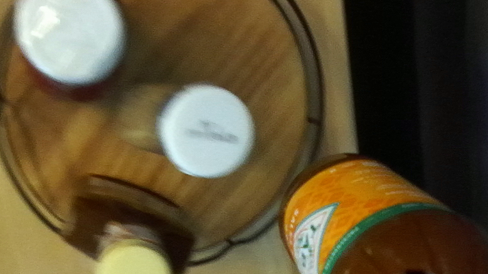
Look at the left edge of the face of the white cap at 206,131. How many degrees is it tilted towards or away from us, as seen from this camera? towards us by 8°
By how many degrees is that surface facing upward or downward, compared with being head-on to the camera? downward by 2°
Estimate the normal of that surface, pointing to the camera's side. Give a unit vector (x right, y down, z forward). x=0.19, y=0.05, z=-0.98
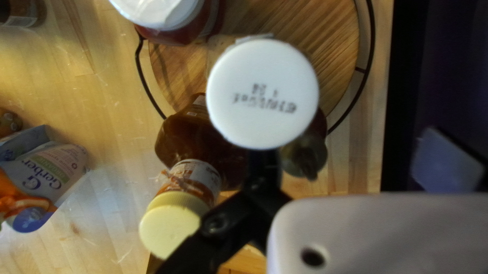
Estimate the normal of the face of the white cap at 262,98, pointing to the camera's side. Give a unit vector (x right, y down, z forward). x=-0.03, y=0.35, z=-0.94
